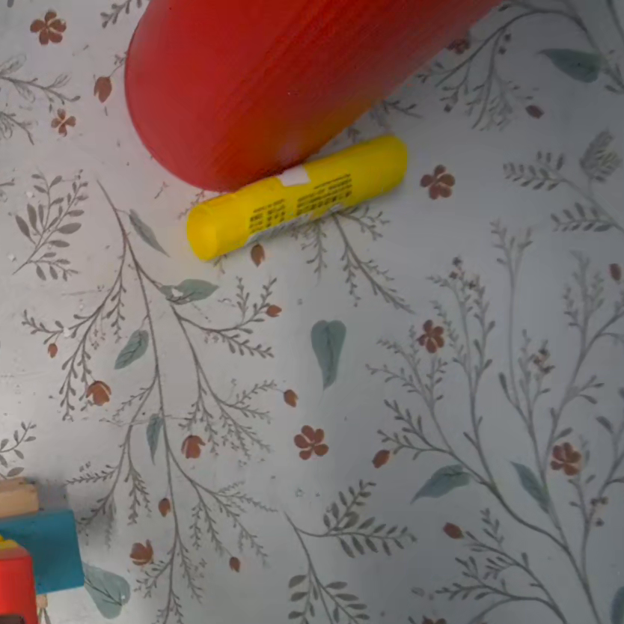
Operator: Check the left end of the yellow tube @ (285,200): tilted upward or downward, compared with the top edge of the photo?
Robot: Down
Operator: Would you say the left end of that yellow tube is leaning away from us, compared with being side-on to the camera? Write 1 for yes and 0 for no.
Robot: 0
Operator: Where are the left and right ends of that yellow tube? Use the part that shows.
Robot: (187,238) and (407,153)
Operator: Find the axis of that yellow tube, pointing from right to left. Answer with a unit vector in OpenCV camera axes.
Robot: (-0.74, 0.28, -0.61)
